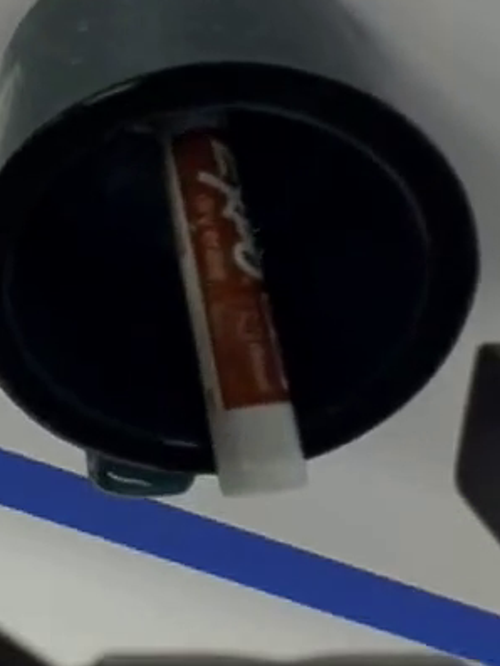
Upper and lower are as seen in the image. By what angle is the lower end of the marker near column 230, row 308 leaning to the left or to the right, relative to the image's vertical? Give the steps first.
Ends: lower column 265, row 492; upper column 195, row 130
Result: to the right by 11°

